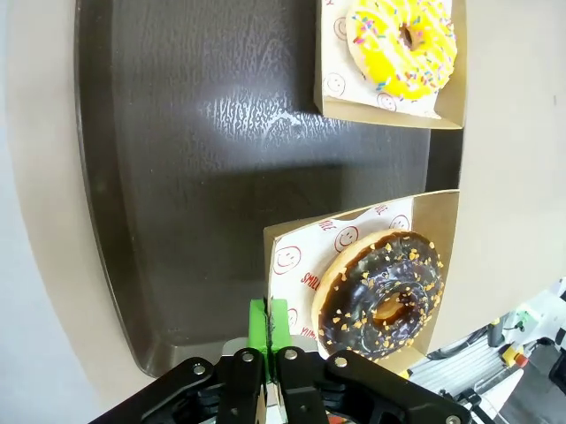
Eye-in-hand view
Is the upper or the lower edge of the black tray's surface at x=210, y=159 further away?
lower
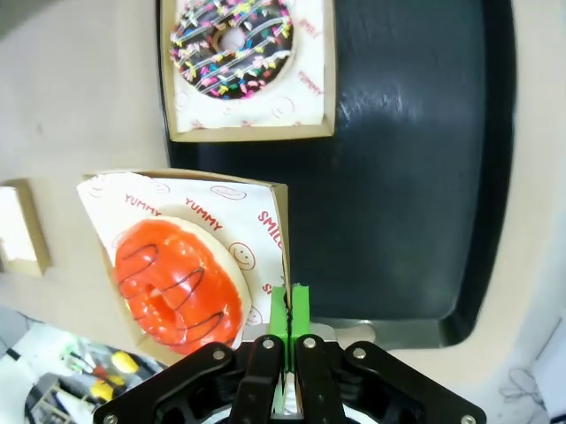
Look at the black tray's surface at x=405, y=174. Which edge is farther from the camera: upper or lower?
lower
